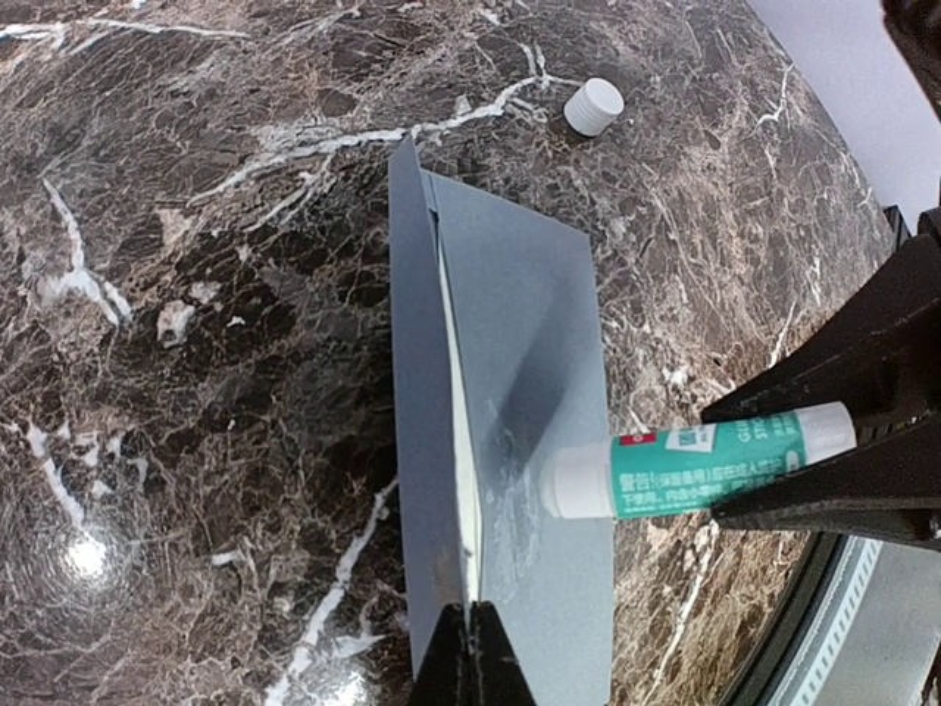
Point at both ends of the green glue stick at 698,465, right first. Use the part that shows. 852,421 and 542,498
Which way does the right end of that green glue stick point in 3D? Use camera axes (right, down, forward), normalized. x=0.89, y=-0.26, z=-0.38
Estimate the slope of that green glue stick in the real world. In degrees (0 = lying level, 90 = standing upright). 48°
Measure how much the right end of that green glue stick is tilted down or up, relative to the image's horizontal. 14° up
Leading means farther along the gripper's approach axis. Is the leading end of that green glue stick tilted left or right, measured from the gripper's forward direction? left
